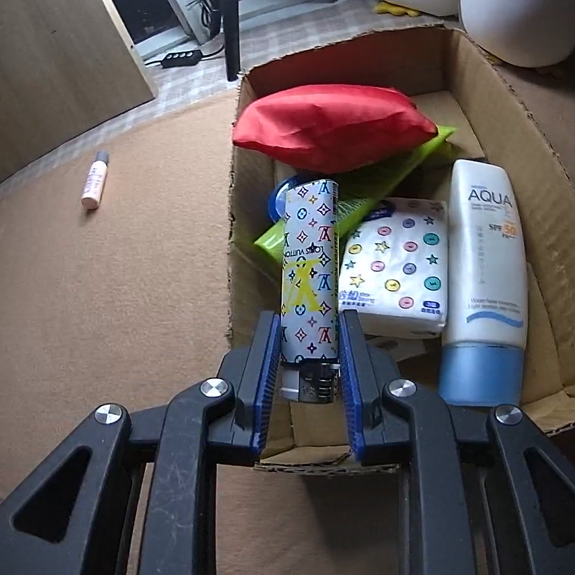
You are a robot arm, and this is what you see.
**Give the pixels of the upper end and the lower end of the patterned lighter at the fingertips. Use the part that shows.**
313,179 and 307,402

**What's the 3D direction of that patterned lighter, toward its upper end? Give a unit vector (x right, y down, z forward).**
(0.04, -0.97, 0.22)

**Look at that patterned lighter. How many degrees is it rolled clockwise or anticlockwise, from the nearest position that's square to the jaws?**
Clockwise by 2 deg

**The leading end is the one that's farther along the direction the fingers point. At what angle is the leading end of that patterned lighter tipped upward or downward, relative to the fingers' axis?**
Up by 53 deg

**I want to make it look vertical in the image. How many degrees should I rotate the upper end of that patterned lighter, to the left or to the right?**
Turn it left by 1 deg

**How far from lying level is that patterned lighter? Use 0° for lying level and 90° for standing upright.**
6 deg

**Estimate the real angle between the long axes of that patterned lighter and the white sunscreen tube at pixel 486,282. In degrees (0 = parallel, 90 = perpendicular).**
13 deg

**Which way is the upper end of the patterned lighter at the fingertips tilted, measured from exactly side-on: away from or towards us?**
Away

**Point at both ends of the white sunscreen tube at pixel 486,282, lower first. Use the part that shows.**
477,405 and 480,158

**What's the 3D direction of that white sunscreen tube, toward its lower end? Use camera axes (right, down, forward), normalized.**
(-0.24, 0.92, -0.30)

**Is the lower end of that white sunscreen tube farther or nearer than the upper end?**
Nearer

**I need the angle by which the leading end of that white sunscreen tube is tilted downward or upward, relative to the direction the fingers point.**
Up by 47 deg

